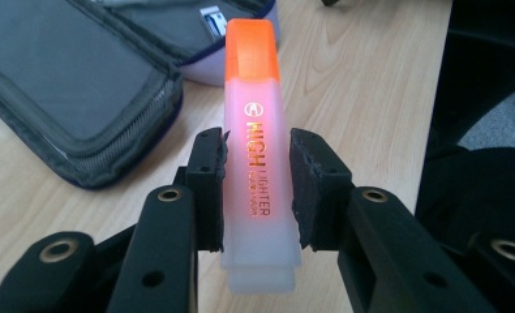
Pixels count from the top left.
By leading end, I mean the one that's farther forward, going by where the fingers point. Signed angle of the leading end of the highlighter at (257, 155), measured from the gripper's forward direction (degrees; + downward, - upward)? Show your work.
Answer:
Ends: upper (248, 19); lower (265, 292)
Axis, lower to upper (right, down, forward): [-0.06, -0.90, 0.44]
Fingers: [-0.06, -0.30, 0.95]
Result: -46
